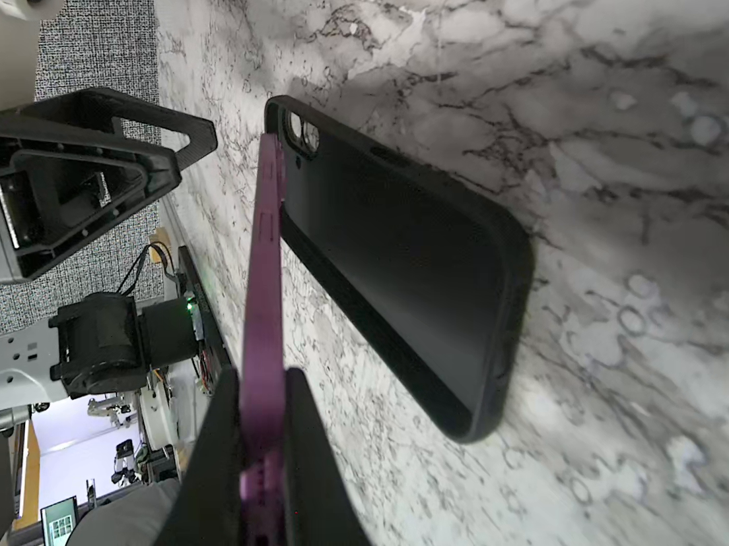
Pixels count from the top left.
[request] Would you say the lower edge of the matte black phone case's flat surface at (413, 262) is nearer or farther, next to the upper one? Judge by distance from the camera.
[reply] Farther.
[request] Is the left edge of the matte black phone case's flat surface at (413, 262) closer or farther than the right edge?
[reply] Farther.
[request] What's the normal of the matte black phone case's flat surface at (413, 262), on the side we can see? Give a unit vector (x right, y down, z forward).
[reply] (-0.83, 0.26, -0.49)
